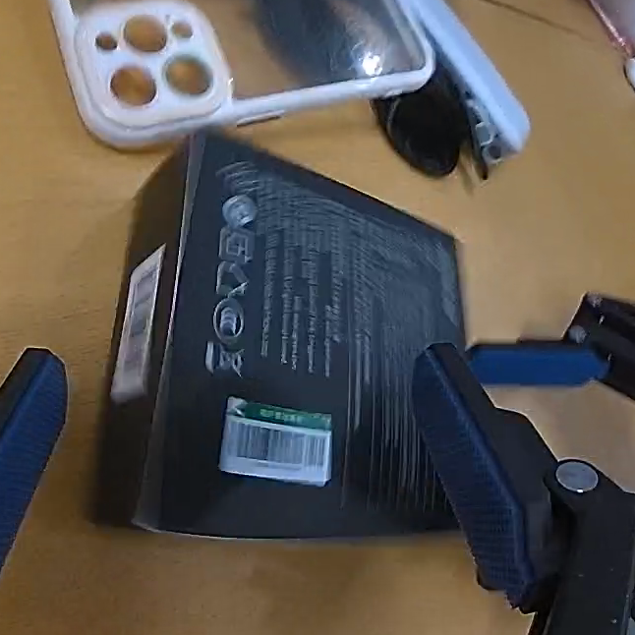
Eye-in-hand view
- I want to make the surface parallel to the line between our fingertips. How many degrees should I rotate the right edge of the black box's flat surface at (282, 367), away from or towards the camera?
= Turn it 29 deg towards the camera.
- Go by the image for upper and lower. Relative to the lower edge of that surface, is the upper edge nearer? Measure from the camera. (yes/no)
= No.
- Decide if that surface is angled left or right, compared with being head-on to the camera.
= Right.
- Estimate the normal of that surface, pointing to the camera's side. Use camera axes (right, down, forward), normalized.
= [0.60, -0.21, -0.77]
